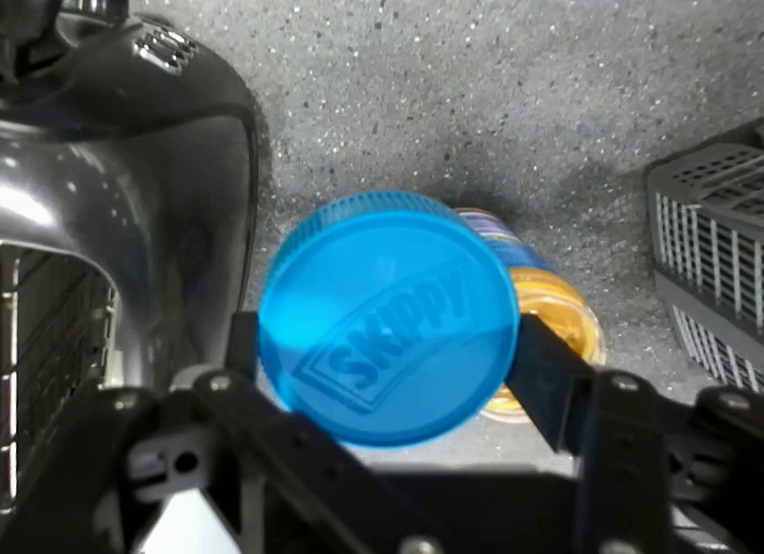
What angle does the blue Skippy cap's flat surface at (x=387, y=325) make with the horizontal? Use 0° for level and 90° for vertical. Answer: 8°.
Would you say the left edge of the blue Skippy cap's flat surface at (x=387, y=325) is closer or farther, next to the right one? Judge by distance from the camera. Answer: Closer.
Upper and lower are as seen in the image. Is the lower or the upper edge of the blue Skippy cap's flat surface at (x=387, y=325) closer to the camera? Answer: Upper.
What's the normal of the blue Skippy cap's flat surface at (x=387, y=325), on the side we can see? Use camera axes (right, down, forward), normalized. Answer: x=0.13, y=0.29, z=-0.95
